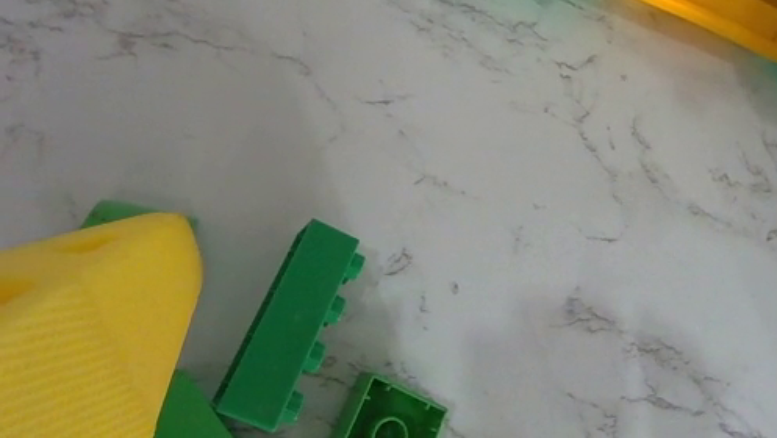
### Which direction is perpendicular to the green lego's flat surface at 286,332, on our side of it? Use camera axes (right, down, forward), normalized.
x=0.26, y=-0.18, z=-0.95

